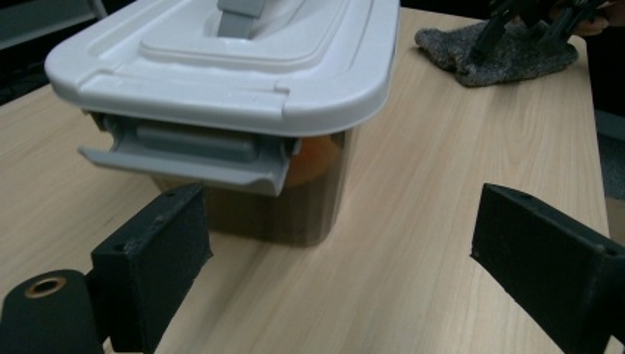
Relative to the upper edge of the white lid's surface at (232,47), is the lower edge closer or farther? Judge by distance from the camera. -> Closer
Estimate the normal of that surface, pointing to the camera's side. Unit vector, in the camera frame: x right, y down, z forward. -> x=-0.03, y=-0.70, z=-0.72
